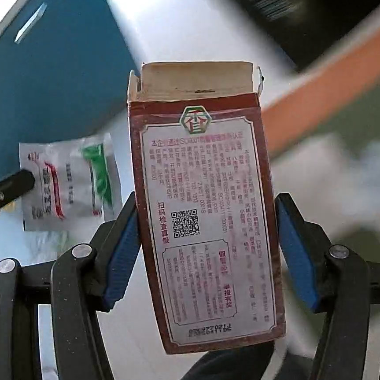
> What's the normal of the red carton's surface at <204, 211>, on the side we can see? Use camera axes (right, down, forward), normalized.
[0.04, -0.03, -1.00]
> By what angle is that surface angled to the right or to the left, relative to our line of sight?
Right by 5°.
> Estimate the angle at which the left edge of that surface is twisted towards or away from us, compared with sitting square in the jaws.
Towards by 7°.
